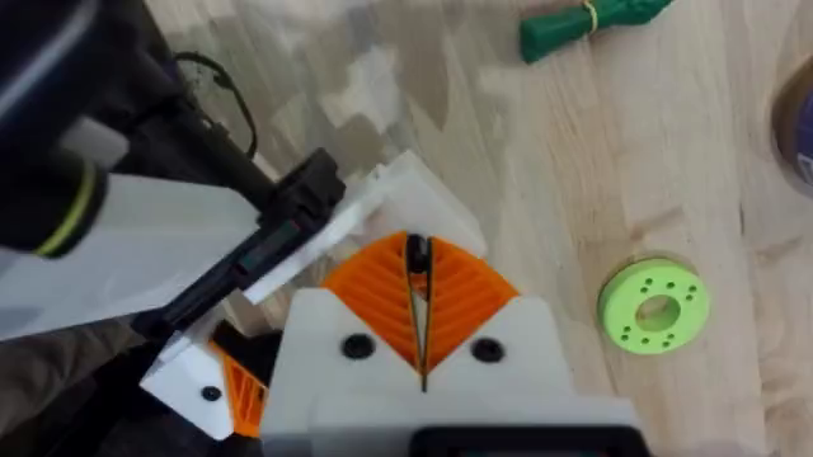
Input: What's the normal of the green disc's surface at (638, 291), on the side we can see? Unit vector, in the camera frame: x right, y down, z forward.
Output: [-0.04, 0.38, -0.92]
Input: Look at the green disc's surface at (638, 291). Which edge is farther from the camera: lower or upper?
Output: the lower edge
